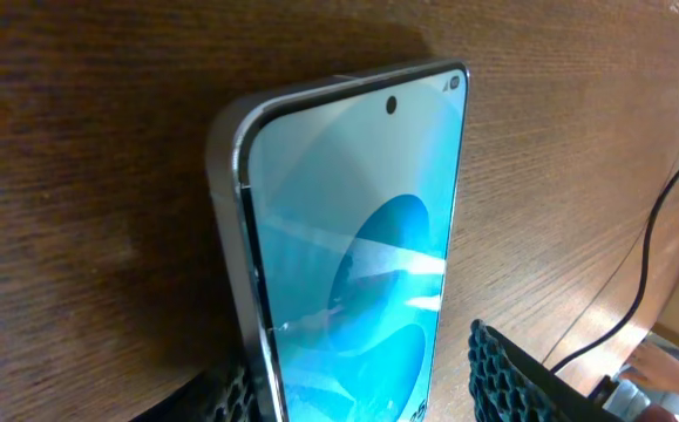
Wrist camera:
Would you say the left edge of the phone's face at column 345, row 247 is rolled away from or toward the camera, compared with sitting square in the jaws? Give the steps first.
Normal (right, down, forward): (0.65, 0.34, -0.68)
Line between the fingertips: (1.00, 0.01, -0.09)
Result: toward
